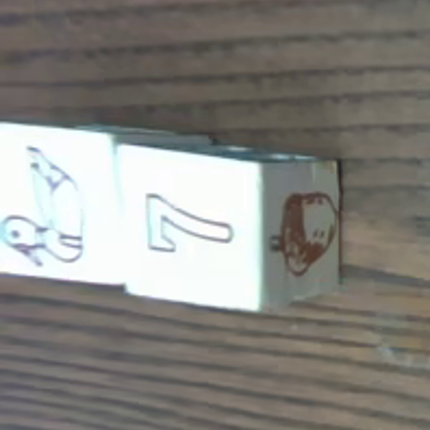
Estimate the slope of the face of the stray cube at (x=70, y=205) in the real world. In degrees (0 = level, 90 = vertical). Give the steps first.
Normal (right, down, forward): (-0.59, 0.10, -0.80)
Up: (-0.61, 0.10, -0.78)
Result: 1 deg
